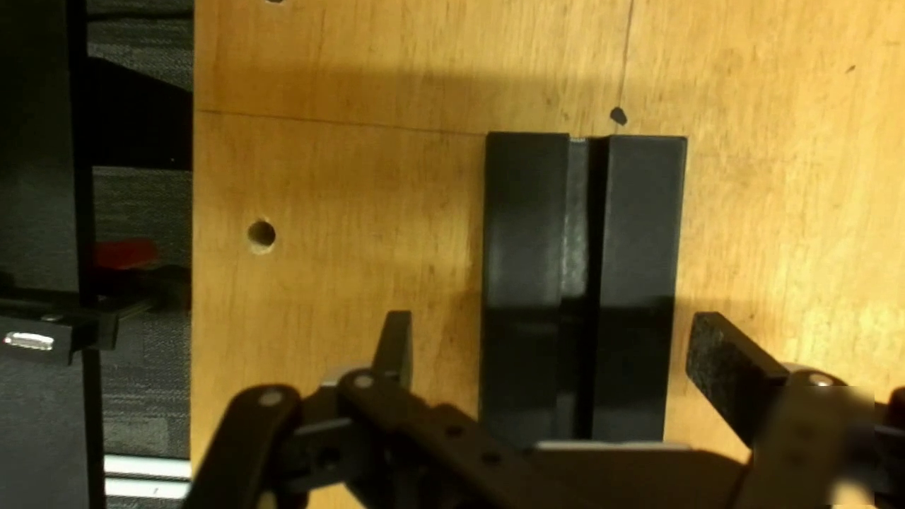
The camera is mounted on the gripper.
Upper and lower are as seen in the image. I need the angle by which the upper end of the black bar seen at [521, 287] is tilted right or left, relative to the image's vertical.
1° right
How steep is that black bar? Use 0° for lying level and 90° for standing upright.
1°
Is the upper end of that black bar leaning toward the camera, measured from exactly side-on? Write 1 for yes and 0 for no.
1
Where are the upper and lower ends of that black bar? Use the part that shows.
[524, 132] and [518, 446]
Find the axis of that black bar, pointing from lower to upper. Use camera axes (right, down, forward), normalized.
(0.00, -0.99, -0.13)
